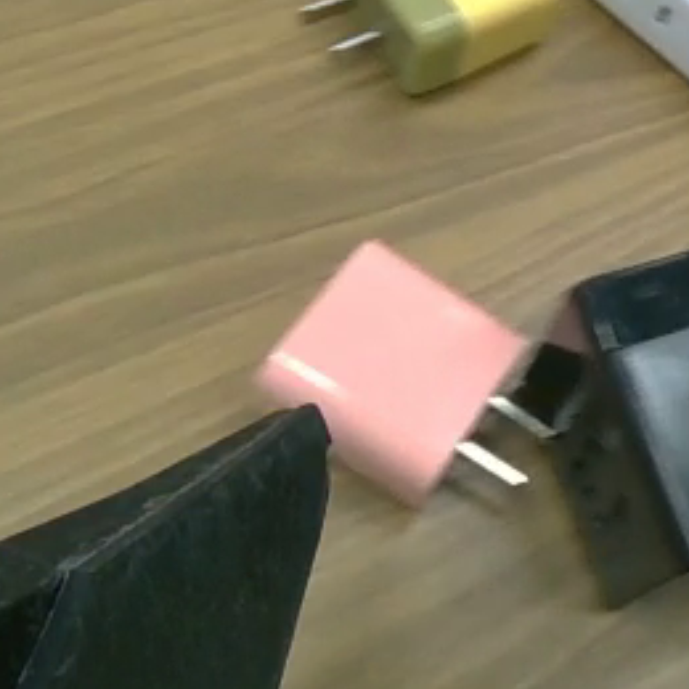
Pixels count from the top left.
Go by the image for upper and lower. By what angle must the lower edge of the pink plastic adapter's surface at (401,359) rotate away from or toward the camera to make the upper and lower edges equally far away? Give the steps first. Normal (right, down, forward): x=0.03, y=-0.38, z=-0.93
Result: Turn it away from the camera by 21 deg
